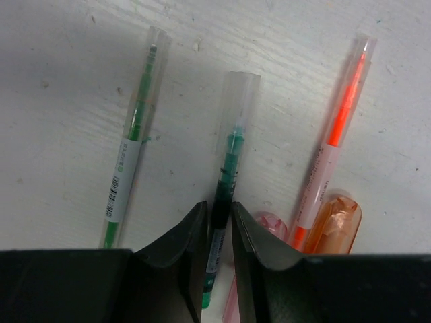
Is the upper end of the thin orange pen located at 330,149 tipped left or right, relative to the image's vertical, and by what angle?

Right by 20 degrees.

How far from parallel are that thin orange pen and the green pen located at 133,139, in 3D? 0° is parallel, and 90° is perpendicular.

6 degrees.

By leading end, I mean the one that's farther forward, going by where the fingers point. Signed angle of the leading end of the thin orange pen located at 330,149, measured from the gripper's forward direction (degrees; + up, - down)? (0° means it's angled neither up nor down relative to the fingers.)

55

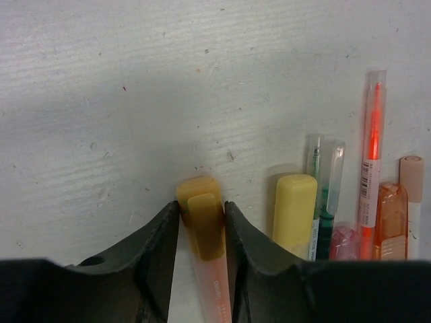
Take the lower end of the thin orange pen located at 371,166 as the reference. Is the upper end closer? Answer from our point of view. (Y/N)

Y

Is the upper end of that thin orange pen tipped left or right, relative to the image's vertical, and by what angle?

Right by 4 degrees.

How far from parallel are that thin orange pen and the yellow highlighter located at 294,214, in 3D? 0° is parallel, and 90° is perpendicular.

5 degrees.

